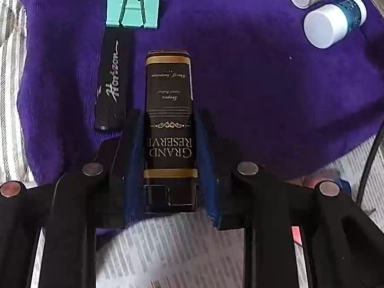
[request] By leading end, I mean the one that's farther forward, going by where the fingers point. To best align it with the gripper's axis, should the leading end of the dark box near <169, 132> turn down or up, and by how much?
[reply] Turn it 45° down.
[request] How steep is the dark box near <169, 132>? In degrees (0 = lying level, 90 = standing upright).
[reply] 3°.
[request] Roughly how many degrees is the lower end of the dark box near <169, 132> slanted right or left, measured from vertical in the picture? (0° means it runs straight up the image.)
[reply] 3° right.
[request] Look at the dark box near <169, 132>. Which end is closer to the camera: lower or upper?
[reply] Lower.
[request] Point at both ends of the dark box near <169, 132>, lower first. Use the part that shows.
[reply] <173, 212> and <165, 51>
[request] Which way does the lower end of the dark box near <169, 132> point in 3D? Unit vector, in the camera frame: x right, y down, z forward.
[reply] (0.07, 0.99, -0.15)
